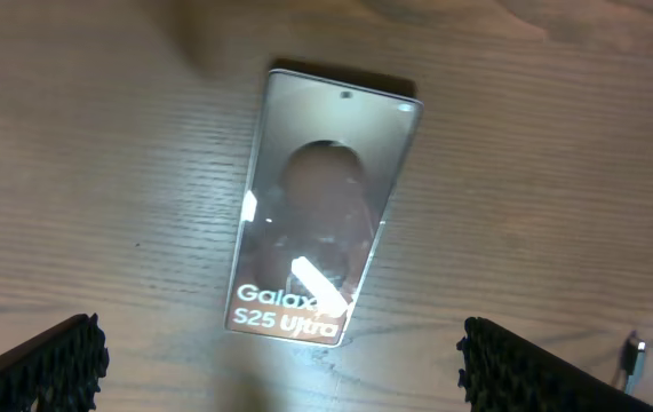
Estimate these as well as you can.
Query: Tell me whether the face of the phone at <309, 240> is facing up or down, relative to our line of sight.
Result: Down.
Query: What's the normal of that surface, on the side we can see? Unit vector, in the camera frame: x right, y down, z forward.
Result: [0.14, 0.41, -0.90]
